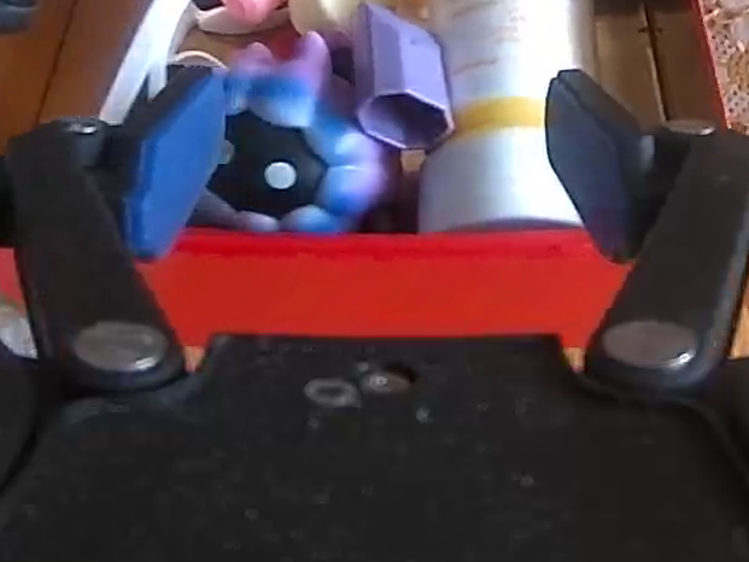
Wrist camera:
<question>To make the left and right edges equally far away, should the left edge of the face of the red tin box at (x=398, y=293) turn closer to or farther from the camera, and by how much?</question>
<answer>Turn it closer to the camera by 2 degrees</answer>
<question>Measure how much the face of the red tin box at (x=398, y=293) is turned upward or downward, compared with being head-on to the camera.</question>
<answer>Downward by 67 degrees</answer>
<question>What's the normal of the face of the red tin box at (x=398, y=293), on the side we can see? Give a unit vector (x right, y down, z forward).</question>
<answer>x=-0.03, y=0.91, z=-0.41</answer>
